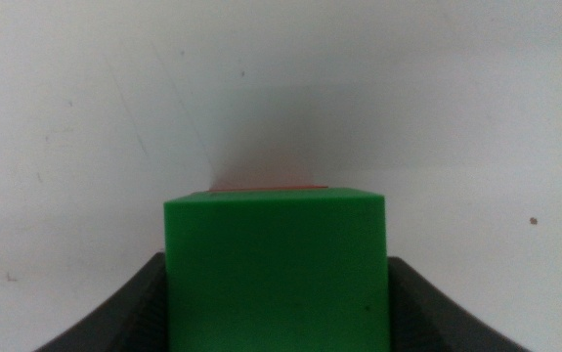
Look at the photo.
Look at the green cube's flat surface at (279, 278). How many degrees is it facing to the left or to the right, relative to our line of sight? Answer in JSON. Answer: {"direction": "none", "degrees": 0}
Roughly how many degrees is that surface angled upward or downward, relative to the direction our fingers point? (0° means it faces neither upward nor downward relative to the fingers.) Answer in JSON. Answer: {"direction": "up", "degrees": 26}
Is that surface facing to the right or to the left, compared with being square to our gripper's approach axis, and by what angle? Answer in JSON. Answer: {"direction": "left", "degrees": 4}
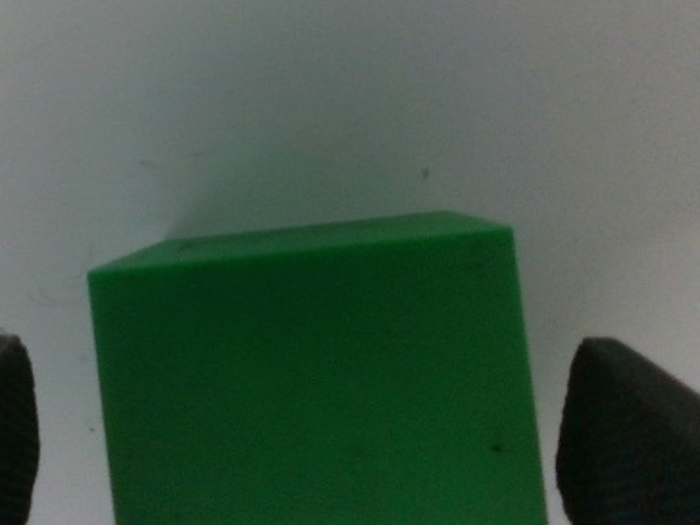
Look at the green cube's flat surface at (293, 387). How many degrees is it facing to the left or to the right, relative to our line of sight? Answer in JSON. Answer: {"direction": "right", "degrees": 1}
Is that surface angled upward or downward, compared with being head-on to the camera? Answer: Down.
